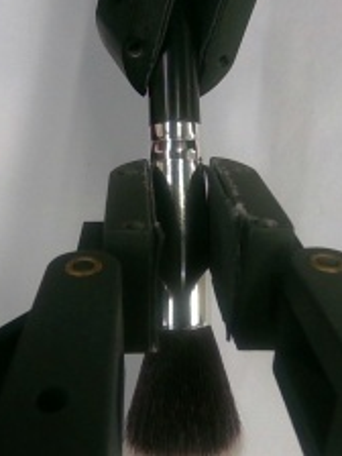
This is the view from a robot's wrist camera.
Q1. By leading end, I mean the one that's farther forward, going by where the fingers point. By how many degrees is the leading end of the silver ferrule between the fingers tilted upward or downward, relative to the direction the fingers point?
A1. upward by 74°

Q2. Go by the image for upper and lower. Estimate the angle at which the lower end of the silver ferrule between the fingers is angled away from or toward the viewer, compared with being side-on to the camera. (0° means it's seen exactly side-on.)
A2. away from the viewer by 4°

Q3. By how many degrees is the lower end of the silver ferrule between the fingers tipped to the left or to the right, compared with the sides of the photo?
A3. 0°

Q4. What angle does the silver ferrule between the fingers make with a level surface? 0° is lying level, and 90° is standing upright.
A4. 10°

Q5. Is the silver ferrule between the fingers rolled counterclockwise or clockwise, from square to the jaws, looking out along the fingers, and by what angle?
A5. counterclockwise by 1°

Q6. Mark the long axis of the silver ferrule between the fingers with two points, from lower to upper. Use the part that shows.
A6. (x=179, y=329) and (x=178, y=122)

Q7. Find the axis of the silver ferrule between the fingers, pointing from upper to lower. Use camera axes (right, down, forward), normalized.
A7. (0.01, 1.00, 0.07)

